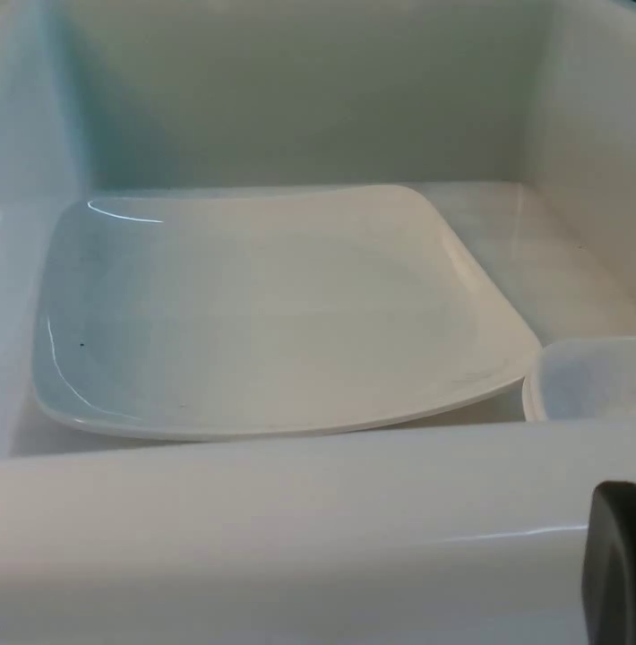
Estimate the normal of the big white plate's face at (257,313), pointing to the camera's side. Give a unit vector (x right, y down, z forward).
(0.01, -0.85, -0.53)
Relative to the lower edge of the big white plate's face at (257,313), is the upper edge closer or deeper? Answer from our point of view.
Deeper
